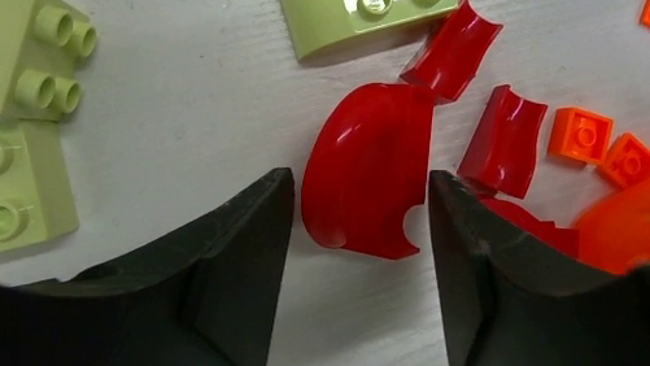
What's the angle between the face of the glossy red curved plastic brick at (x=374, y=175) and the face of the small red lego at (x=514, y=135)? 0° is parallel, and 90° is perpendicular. 20°.
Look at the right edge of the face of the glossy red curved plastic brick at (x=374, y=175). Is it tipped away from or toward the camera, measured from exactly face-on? Away from the camera.
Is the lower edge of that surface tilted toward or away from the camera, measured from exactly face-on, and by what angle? 7° away from the camera.
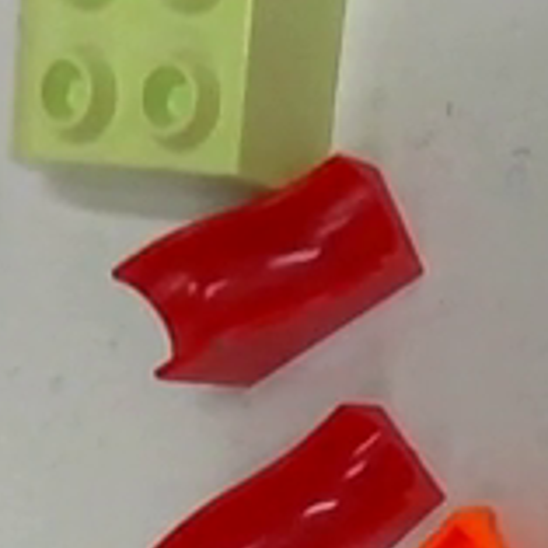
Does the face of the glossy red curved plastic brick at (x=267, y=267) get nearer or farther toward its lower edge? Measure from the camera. Nearer.
